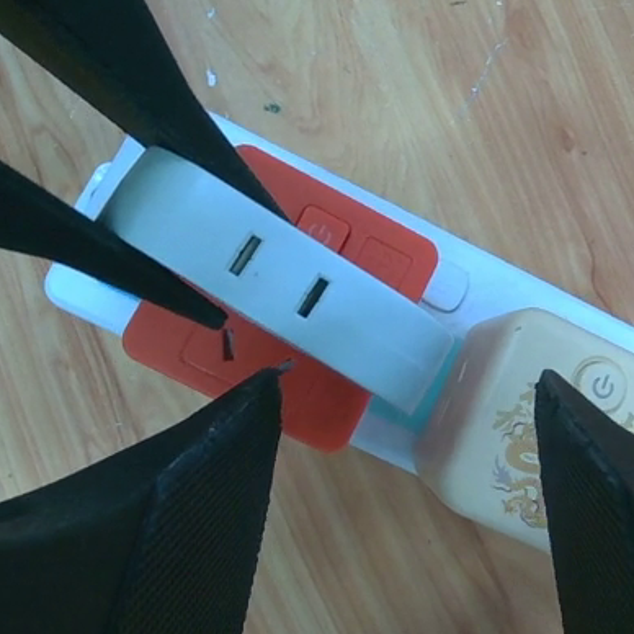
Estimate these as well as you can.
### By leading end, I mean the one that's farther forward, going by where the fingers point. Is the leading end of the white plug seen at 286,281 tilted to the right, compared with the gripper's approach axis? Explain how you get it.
Ends: left 125,173; right 433,380
Axis, right to left (right, down, forward): [-0.83, -0.56, 0.02]
Fingers: [0.11, -0.78, 0.61]
Result: no

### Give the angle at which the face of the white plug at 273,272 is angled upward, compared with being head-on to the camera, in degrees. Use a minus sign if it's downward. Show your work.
Normal (right, down, forward): [-0.02, -0.03, -1.00]
Result: 5

